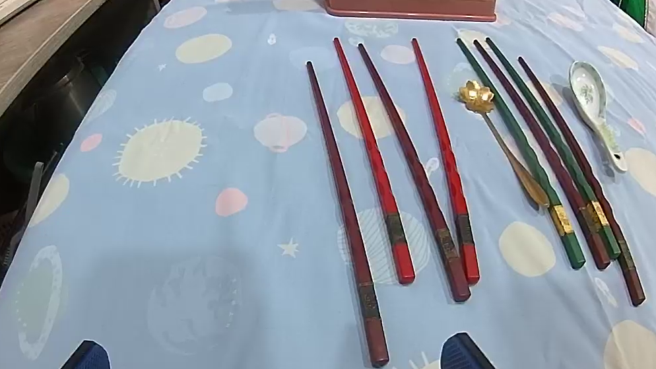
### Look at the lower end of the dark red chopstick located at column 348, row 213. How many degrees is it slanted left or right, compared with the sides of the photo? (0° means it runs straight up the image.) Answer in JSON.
{"direction": "right", "degrees": 13}

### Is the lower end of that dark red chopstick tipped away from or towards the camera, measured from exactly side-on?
towards

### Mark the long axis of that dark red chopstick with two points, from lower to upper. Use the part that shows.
column 381, row 366 and column 308, row 62

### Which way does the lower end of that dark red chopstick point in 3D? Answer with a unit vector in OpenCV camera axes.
x=0.16, y=0.72, z=-0.67

